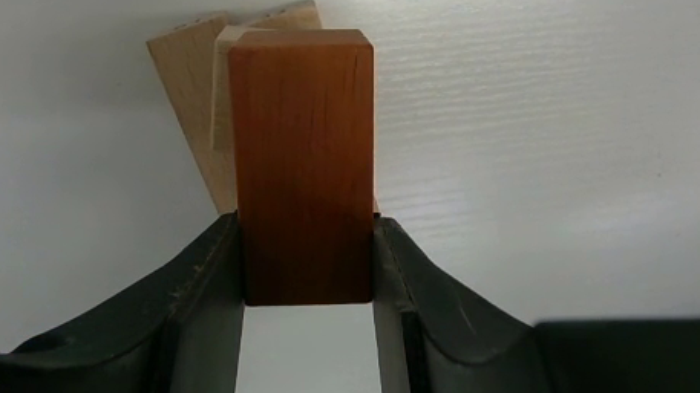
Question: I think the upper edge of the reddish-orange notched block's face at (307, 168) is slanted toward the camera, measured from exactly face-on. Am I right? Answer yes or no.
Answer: yes

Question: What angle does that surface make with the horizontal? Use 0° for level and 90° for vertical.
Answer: 3 degrees

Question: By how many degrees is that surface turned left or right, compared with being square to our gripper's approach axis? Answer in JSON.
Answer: {"direction": "right", "degrees": 3}

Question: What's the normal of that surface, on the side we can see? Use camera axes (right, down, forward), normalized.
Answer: [0.07, 0.37, -0.92]

